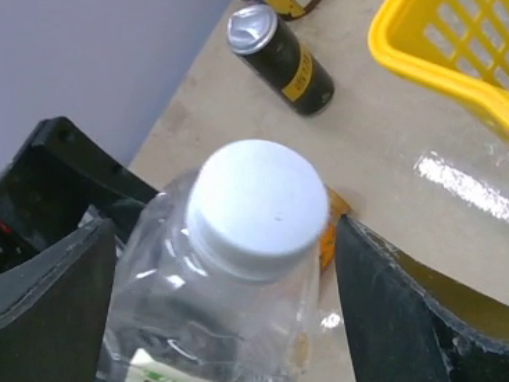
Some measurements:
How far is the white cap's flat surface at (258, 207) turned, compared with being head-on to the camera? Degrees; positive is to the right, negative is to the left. 11
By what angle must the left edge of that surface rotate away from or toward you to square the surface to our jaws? turn it 7 deg away from me
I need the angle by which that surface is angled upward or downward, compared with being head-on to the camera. 27 deg up
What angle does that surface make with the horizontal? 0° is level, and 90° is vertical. 44 deg
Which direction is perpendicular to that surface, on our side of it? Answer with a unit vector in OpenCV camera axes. [0.17, -0.47, -0.87]
